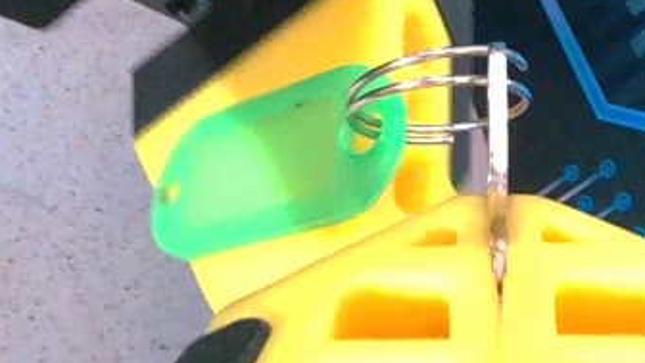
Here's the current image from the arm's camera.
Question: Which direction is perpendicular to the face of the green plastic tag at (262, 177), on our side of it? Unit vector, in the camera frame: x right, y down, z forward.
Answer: [-0.66, -0.26, -0.70]

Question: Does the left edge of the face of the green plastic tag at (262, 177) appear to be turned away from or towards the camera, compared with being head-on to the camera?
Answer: away from the camera

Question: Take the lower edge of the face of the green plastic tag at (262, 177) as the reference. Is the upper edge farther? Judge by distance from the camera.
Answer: yes

